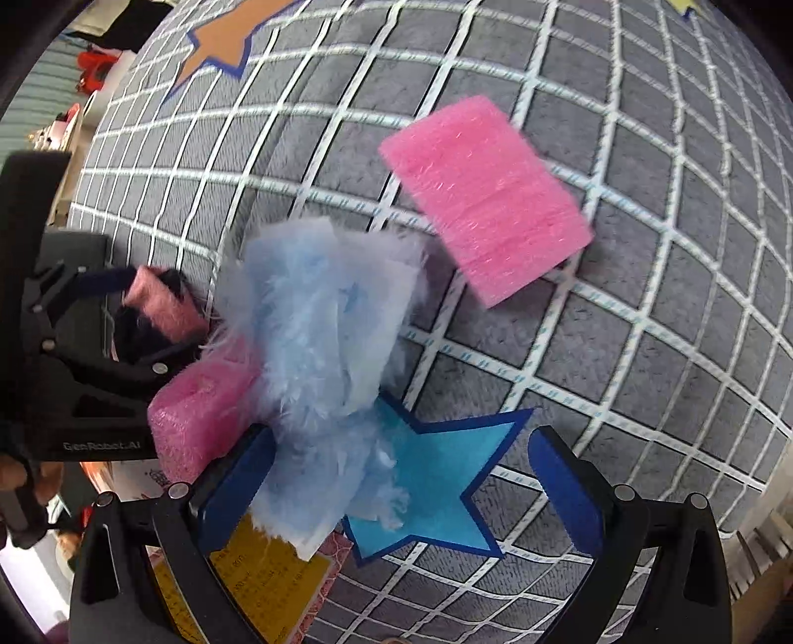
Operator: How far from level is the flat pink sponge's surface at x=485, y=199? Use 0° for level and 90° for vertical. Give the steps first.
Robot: Normal (right, down, forward): x=-0.26, y=0.12, z=-0.96
Up: x=-0.24, y=0.11, z=-0.97
Result: 2 deg
